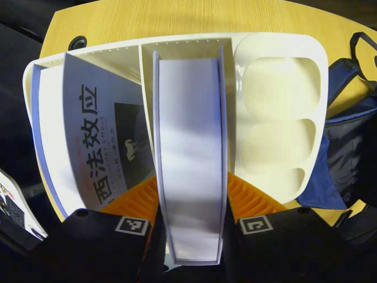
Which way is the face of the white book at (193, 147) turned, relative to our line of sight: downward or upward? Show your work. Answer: Normal (right, down, forward): x=-0.02, y=0.15, z=-0.99
Result: Down
